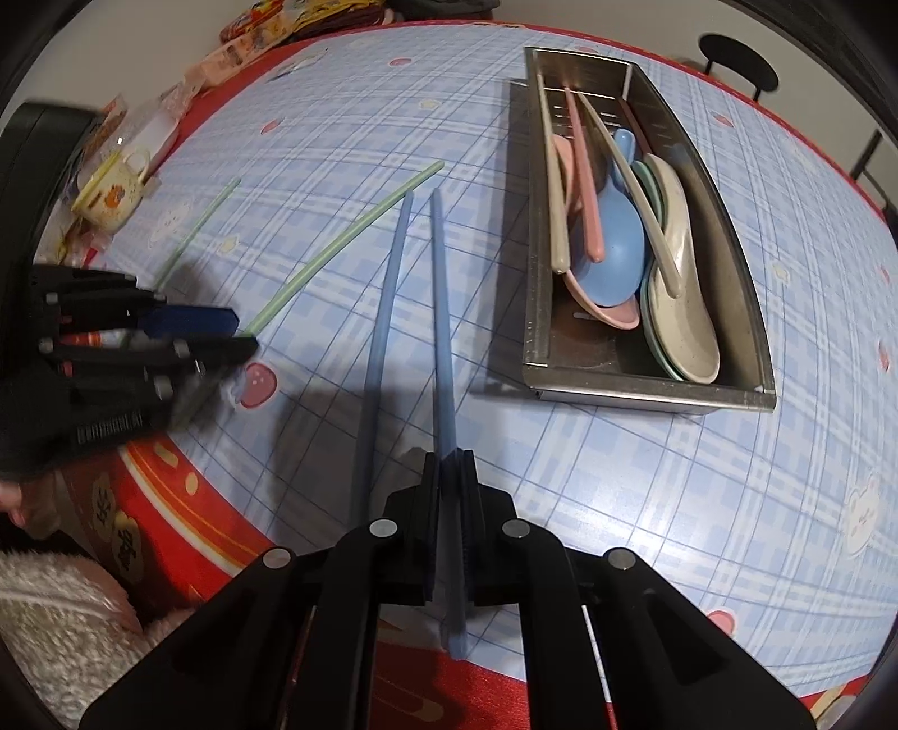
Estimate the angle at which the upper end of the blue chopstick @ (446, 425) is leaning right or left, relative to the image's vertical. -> 3° left.
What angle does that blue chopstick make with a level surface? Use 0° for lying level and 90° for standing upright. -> 1°.
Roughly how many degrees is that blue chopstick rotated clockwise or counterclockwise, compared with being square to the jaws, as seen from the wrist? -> 3° counterclockwise.
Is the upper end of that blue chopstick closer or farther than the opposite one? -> Farther.
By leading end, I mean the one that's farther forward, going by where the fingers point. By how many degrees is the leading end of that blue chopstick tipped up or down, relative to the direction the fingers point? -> 56° up.
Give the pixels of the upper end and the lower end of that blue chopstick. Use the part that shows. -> (435, 187) and (457, 659)
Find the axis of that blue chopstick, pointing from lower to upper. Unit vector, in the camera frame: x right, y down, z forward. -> [-0.05, -0.93, 0.36]
